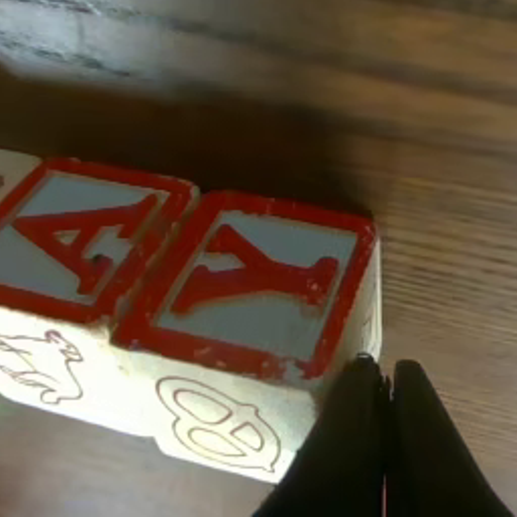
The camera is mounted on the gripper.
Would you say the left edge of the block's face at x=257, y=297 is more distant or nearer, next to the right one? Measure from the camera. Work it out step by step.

Normal (right, down, forward): x=-0.15, y=-0.56, z=-0.82
Result: more distant

